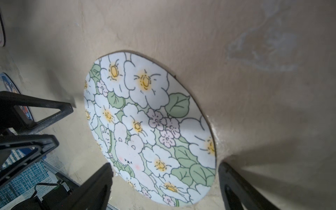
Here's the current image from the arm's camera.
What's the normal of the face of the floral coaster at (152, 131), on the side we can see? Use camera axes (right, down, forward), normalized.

(-0.45, 0.37, -0.81)

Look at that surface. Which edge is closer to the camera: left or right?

Right.

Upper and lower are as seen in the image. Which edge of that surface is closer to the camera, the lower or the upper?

Upper.

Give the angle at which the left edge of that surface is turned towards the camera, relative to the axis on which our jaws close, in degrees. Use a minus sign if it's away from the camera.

-27

